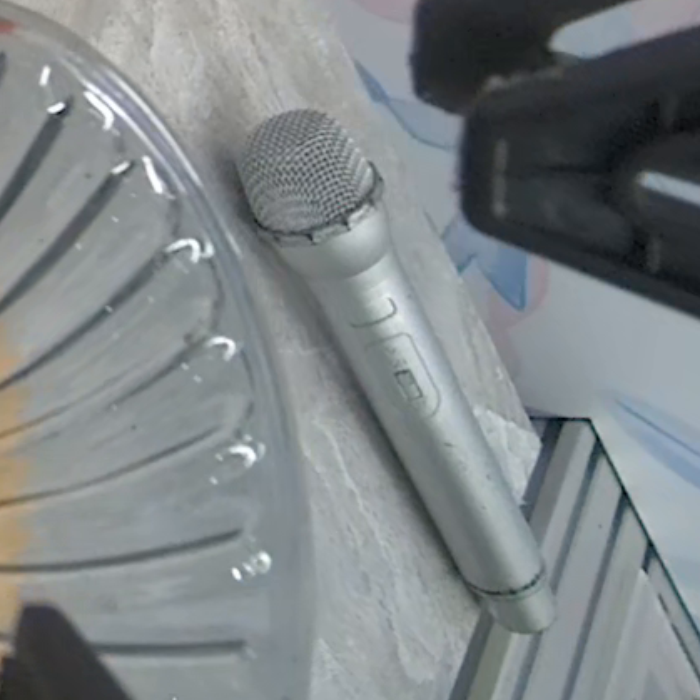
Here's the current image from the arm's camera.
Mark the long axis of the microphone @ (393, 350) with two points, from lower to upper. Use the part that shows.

(536, 631) and (273, 115)

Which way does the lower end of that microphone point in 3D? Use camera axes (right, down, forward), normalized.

(0.33, 0.73, 0.60)

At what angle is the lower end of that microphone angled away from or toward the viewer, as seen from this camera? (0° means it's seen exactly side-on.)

away by 39°

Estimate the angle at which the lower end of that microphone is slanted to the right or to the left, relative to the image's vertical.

right by 27°

